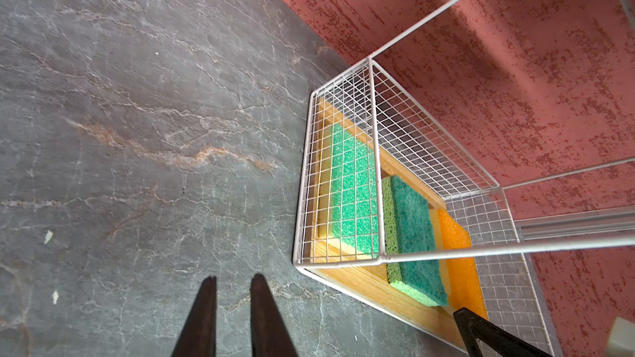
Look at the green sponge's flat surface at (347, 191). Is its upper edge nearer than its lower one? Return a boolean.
false
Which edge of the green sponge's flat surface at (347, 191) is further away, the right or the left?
right
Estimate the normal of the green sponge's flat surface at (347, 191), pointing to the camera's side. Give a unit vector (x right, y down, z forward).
x=0.74, y=-0.29, z=-0.60
